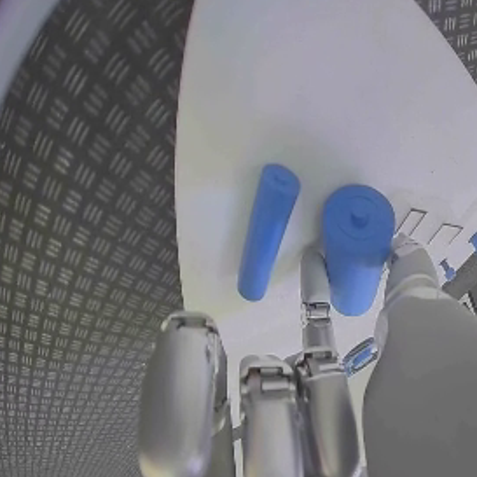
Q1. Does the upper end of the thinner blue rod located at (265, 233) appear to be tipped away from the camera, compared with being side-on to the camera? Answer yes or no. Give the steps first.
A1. Ends: upper (284, 167); lower (249, 300)
Axis, lower to upper (right, down, forward): [0.16, -0.76, -0.63]
Result: No.

